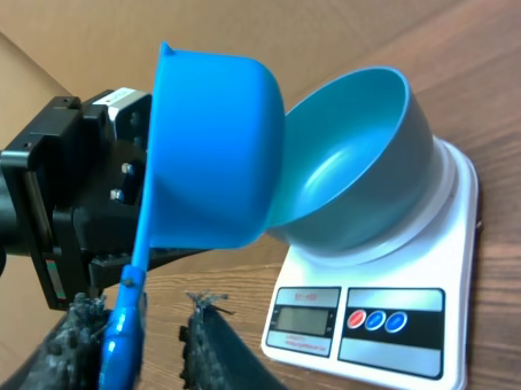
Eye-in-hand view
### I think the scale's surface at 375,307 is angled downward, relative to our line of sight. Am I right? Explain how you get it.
Normal (right, down, forward): (-0.69, -0.52, -0.51)
Result: No

